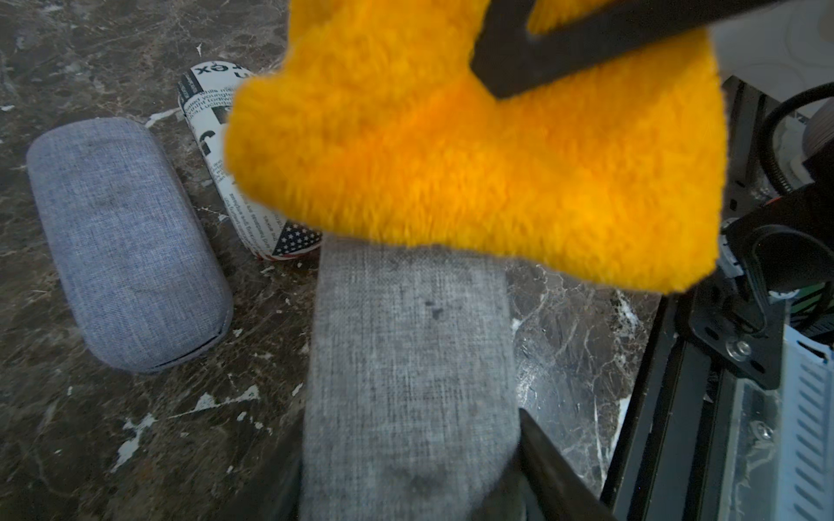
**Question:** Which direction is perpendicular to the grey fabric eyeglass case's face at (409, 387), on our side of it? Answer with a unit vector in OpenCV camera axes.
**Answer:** (0.07, -0.30, -0.95)

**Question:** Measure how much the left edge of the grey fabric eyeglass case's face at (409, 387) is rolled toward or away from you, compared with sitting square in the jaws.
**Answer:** Toward by 4°

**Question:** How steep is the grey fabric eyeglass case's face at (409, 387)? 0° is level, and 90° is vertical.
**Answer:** 10°

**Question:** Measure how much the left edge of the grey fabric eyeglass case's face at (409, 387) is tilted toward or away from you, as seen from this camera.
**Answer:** Toward by 3°

